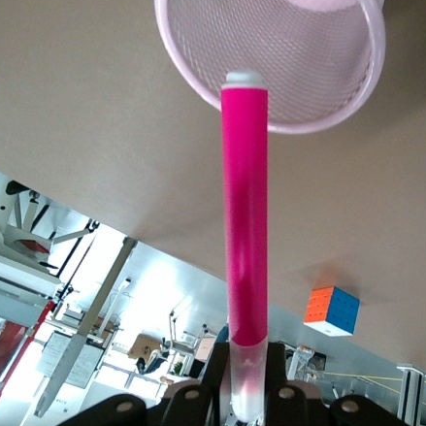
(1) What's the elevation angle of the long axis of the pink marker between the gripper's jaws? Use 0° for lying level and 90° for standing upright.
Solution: 38 deg
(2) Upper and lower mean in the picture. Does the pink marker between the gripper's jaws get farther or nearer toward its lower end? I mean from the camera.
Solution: Farther
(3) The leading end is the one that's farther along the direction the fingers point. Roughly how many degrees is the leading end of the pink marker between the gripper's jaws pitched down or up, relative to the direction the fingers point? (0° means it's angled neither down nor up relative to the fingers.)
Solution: Down by 73 deg
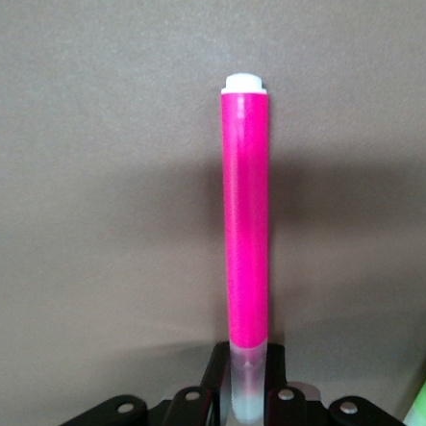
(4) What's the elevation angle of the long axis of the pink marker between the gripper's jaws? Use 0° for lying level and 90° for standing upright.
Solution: 0 deg
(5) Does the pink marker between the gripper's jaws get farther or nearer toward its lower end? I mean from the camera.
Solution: Farther
